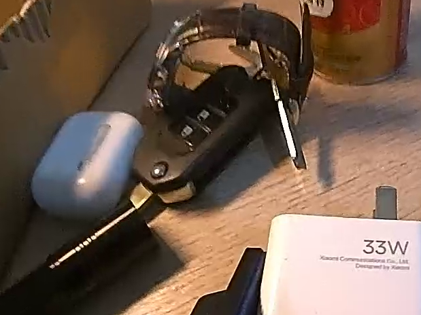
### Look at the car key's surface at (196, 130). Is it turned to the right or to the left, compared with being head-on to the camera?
Left

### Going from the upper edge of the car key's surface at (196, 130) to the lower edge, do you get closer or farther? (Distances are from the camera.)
Closer

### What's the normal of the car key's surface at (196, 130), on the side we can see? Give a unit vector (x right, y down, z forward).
[-0.29, -0.55, -0.78]

